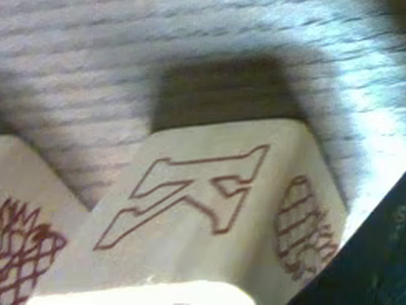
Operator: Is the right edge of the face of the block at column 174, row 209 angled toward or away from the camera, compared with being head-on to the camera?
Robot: toward
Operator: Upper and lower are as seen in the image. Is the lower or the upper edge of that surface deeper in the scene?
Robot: upper
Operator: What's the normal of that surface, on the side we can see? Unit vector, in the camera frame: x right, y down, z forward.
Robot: [-0.40, -0.67, -0.63]
